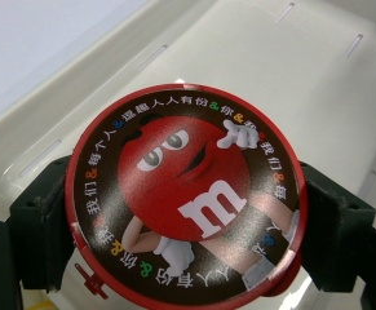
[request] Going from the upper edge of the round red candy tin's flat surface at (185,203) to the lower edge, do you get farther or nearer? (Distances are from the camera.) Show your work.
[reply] Normal (right, down, forward): [0.14, -0.40, -0.90]
Result: Nearer.
